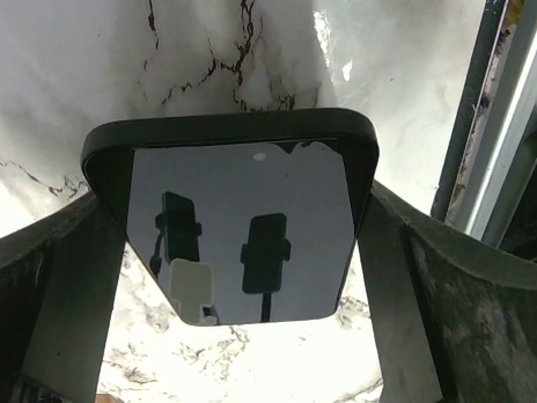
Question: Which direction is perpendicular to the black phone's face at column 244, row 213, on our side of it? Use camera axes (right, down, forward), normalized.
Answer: [0.05, 0.84, -0.55]

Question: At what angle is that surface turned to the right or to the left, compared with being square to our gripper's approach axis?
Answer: to the right by 2°

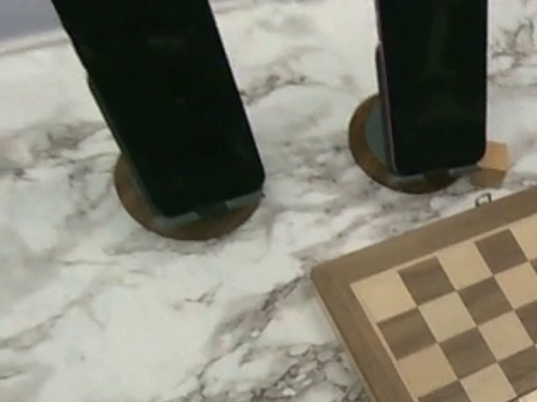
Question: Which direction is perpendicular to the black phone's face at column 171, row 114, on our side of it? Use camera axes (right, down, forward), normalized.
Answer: [0.25, 0.47, -0.84]

